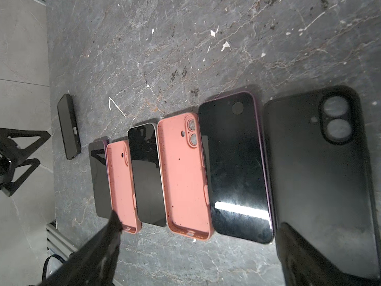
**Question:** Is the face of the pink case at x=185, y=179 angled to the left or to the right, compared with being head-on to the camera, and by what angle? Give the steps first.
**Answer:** Normal (right, down, forward): [-0.59, 0.09, -0.81]
Result: 39 deg left

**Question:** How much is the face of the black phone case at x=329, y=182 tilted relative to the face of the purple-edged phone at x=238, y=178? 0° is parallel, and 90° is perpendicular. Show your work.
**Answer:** Normal (right, down, forward): [-0.61, 0.09, -0.79]
Other normal: [-0.64, 0.11, -0.76]
Result: 2 deg

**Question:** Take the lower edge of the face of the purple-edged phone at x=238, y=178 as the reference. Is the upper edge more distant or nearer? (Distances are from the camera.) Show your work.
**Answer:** Normal (right, down, forward): [-0.64, 0.11, -0.76]
Result: nearer

